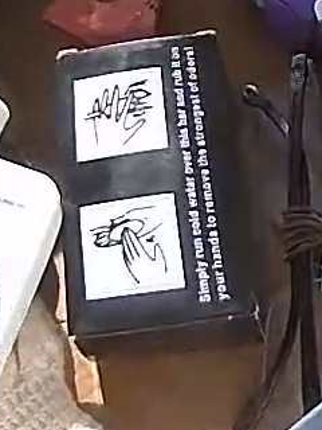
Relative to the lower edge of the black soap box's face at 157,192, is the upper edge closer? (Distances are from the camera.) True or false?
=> False.
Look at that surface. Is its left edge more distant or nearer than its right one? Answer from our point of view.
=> More distant.
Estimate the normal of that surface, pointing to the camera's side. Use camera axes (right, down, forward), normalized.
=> x=-0.17, y=-0.35, z=-0.92
